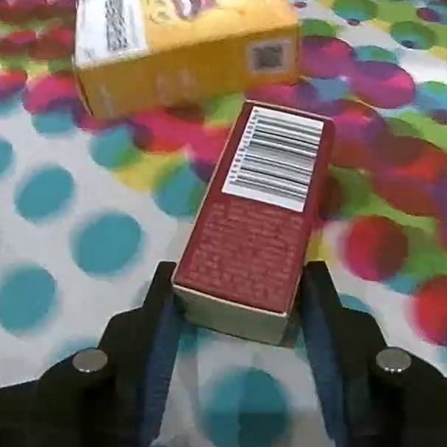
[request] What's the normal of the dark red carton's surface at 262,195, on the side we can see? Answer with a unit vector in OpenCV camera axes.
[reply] (-0.01, -0.50, -0.87)
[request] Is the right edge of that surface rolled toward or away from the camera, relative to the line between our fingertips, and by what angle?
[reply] Away by 1°
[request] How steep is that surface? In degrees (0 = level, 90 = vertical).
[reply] 3°
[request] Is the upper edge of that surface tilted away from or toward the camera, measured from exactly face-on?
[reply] Away
